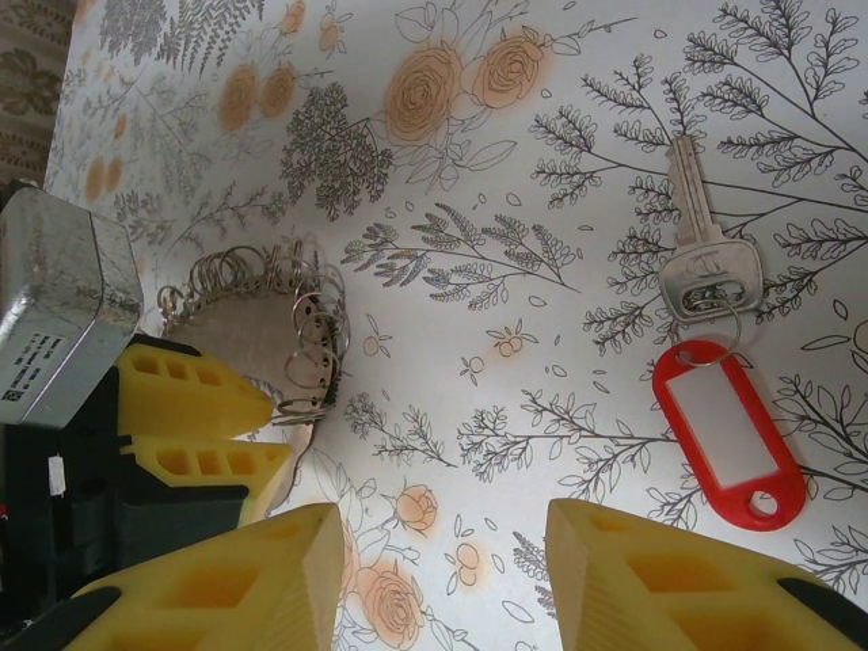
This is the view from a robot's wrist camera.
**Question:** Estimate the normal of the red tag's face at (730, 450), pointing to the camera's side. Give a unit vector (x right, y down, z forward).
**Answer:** x=-0.60, y=-0.09, z=-0.80

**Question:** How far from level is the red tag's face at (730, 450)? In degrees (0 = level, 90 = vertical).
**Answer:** 2°

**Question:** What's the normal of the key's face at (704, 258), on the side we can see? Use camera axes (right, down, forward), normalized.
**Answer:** x=-0.62, y=-0.11, z=-0.78

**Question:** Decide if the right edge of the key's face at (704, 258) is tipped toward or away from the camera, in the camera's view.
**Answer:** toward

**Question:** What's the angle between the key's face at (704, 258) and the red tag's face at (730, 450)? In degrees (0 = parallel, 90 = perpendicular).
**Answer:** 2°

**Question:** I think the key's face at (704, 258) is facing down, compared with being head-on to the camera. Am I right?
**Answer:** no

